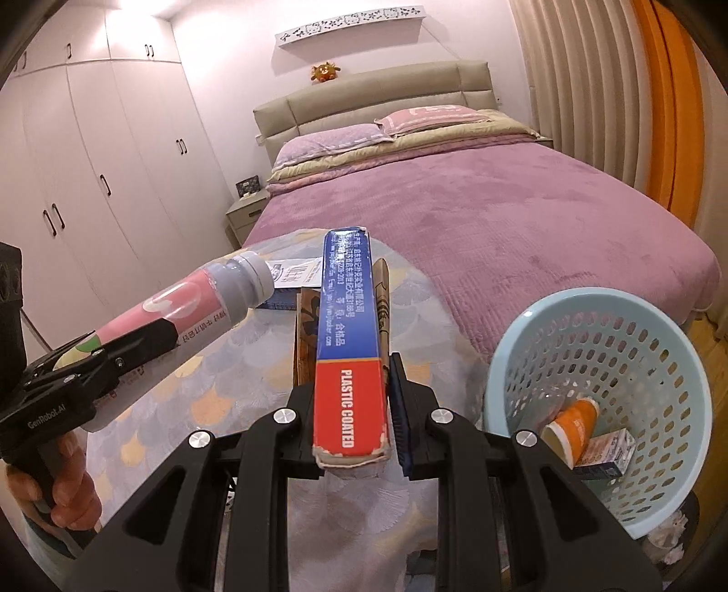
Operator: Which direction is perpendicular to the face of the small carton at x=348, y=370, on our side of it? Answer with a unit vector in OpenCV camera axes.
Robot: x=0.02, y=-0.65, z=-0.76
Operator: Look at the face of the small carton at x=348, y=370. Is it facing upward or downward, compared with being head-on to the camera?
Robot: Up
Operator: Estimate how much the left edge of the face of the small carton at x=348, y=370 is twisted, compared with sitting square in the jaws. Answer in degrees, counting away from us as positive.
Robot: -1
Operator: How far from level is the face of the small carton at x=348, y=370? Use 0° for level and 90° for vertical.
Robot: 18 degrees
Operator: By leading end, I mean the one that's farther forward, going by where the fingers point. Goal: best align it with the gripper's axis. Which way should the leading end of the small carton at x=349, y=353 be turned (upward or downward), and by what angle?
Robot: Turn it down by 35 degrees
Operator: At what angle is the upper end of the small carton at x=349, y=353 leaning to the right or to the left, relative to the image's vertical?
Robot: 0 degrees
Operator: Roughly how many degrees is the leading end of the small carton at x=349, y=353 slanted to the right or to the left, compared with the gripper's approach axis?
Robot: Left by 2 degrees
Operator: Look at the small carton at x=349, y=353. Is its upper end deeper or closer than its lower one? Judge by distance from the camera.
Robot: Deeper
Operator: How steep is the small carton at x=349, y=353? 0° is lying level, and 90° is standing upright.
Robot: 9 degrees
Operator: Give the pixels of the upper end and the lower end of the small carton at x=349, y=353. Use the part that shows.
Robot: x=350, y=227 and x=349, y=477
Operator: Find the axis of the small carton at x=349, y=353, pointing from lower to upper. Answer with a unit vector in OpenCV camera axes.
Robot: x=-0.03, y=-0.76, z=0.65
